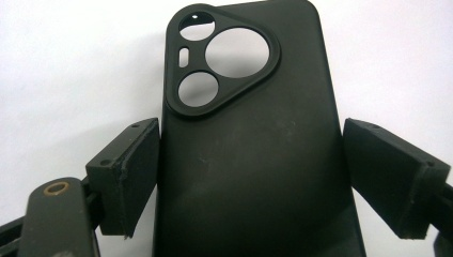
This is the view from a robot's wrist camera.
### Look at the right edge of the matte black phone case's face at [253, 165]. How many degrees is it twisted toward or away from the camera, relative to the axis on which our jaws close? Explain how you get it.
Normal (right, down, forward): [-0.07, -0.28, -0.96]
Line between the fingertips: [1.00, 0.00, 0.00]
Result: 4 degrees toward

